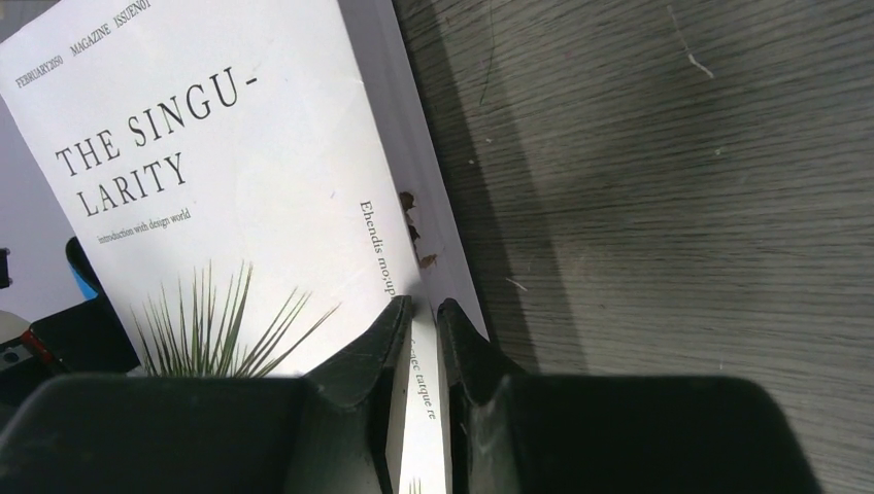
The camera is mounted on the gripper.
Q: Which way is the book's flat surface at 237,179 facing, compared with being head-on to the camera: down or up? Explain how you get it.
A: Normal (right, down, forward): x=-0.38, y=0.35, z=-0.85
Result: Down.
